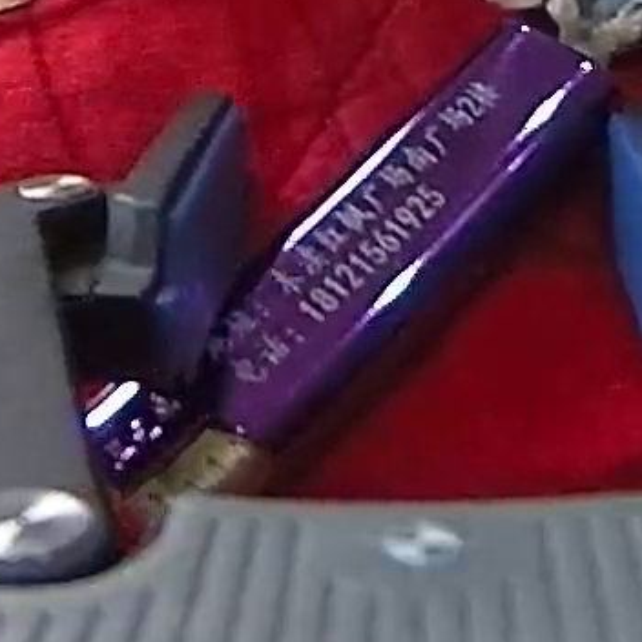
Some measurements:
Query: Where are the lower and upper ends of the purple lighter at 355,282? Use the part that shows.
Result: 127,510 and 577,45
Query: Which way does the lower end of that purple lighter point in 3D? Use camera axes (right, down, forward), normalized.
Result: (-0.65, 0.68, -0.33)
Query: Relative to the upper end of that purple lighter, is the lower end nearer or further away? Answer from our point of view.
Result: Nearer
